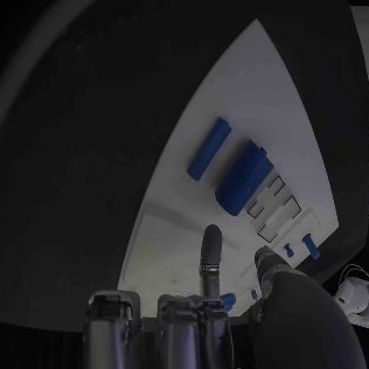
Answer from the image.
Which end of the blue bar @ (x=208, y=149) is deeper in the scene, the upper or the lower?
The lower end.

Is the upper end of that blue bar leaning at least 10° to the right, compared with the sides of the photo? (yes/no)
Yes.

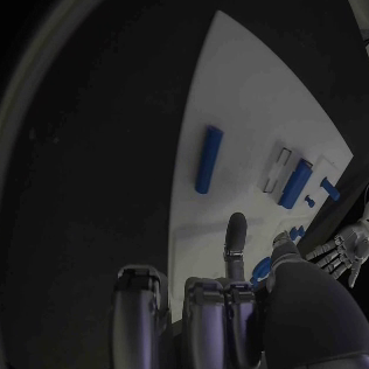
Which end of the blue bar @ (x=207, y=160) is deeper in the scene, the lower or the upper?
The lower end.

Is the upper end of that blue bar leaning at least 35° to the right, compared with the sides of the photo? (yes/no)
No.

